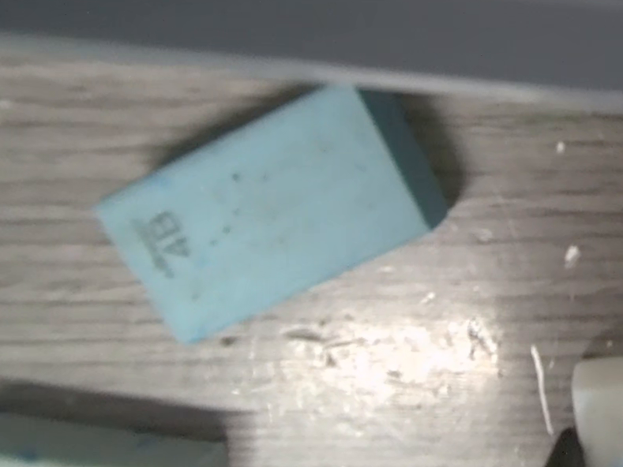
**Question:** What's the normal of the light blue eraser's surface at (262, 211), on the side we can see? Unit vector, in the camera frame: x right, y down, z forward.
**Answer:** x=-0.46, y=0.36, z=-0.81

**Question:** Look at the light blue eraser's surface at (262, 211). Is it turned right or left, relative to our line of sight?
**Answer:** left

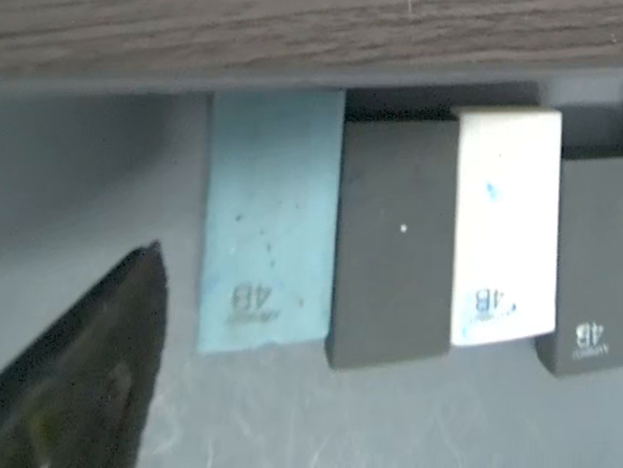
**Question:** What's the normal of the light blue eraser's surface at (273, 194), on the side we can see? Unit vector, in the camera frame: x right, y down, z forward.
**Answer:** x=0.09, y=0.35, z=-0.93

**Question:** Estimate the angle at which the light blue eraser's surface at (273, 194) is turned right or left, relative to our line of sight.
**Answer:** right by 2 degrees

